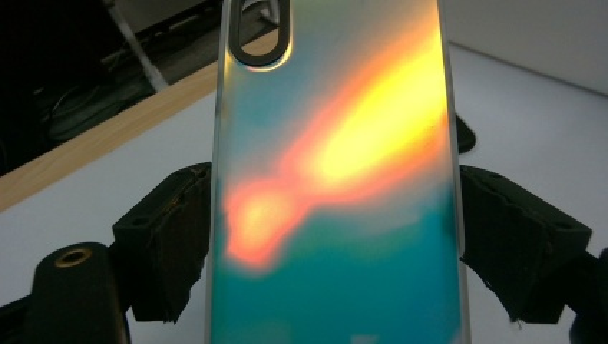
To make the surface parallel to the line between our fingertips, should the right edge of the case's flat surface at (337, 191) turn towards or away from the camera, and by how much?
turn it 2 degrees away from the camera

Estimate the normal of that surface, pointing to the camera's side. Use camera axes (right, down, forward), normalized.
[-0.03, -0.12, -0.99]

